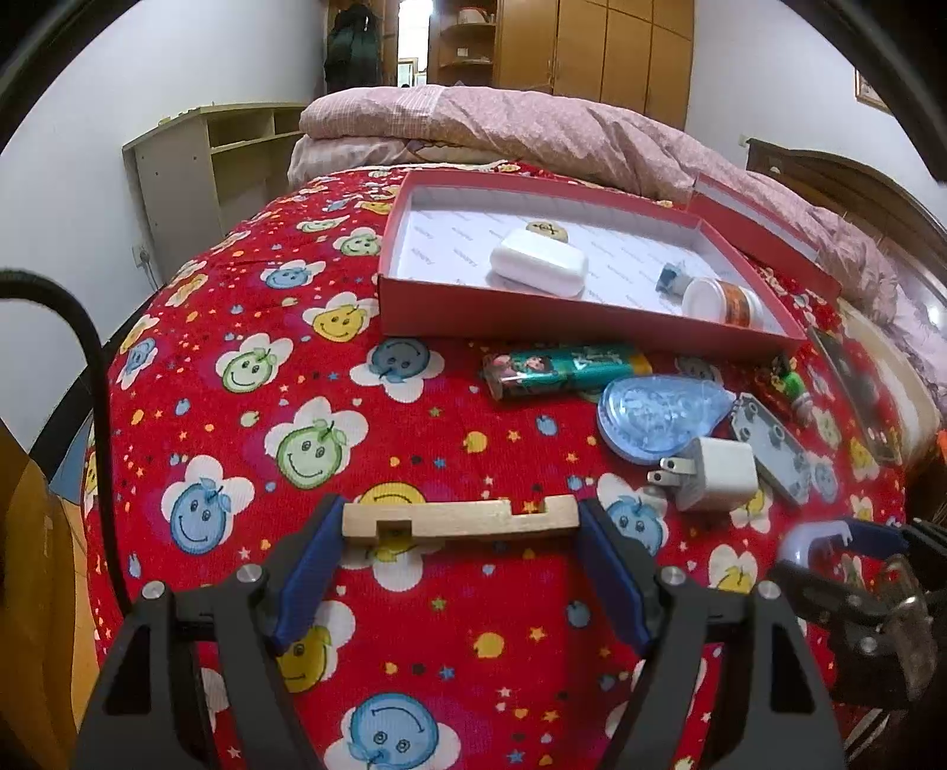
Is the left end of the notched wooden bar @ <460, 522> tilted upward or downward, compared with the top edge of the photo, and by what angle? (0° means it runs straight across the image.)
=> 0 degrees.
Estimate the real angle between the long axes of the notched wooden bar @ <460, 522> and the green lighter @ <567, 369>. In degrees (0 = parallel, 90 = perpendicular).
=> 14 degrees.
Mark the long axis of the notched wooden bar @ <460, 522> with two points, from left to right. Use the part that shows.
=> <341, 517> and <578, 518>
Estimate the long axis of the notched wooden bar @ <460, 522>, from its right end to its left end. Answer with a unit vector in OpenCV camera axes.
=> (-1.00, 0.00, -0.02)
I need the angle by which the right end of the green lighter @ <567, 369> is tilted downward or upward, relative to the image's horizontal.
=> 7 degrees up.
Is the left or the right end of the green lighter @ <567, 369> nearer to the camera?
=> Left.
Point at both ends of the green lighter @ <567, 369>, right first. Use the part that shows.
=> <649, 360> and <483, 380>
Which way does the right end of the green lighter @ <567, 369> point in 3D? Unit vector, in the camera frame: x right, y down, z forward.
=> (0.97, -0.13, 0.22)
